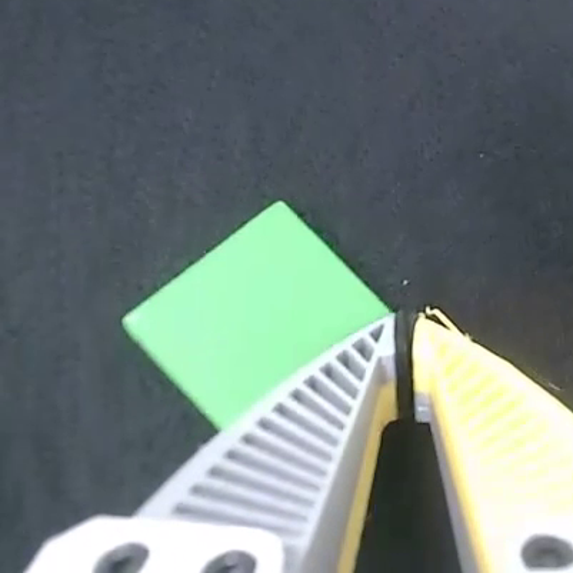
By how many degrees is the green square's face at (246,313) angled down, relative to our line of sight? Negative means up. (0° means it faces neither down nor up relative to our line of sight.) -11
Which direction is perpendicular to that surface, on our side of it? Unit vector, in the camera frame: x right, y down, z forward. (0.01, -0.22, -0.97)
